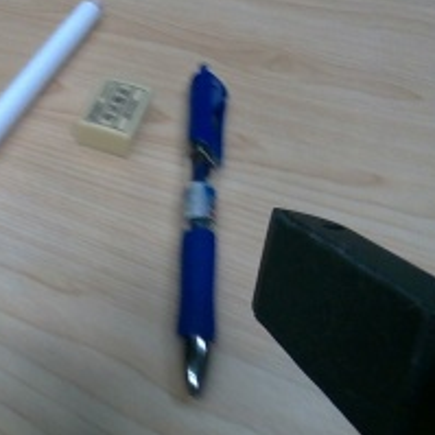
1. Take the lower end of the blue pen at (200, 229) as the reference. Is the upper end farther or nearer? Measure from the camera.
Farther
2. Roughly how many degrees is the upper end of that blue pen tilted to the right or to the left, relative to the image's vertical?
3° right
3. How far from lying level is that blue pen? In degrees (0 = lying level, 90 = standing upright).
0°
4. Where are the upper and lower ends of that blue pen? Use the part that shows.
(207, 66) and (191, 394)
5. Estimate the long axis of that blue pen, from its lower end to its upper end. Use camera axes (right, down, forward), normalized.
x=0.02, y=-0.79, z=0.61
